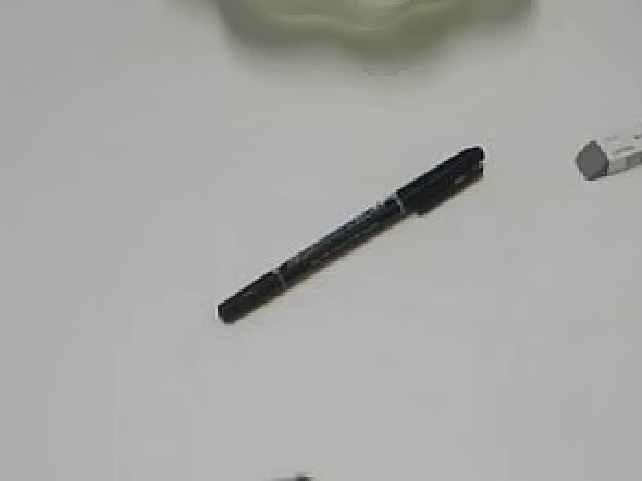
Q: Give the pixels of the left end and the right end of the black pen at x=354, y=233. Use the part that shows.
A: x=217, y=314 and x=485, y=156
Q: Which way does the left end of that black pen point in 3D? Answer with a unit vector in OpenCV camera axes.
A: (-0.82, 0.49, -0.31)
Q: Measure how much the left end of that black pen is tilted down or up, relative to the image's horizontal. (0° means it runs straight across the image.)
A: Down by 31°
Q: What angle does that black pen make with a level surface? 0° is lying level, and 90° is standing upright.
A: 0°
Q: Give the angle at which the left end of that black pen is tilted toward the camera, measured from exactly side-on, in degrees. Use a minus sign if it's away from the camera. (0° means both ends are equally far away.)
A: 20
